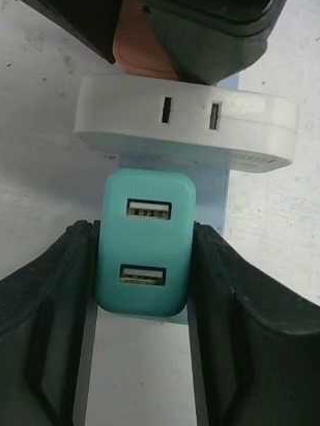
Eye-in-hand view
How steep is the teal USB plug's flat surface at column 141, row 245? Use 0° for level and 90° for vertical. 19°
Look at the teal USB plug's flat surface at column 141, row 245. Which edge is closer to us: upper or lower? upper
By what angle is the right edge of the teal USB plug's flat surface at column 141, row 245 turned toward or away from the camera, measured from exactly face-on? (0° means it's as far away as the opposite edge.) away by 1°
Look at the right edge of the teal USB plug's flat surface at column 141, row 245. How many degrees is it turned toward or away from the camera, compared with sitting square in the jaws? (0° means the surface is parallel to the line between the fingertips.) away by 2°
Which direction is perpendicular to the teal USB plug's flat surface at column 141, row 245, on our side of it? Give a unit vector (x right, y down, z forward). x=0.06, y=0.09, z=-0.99
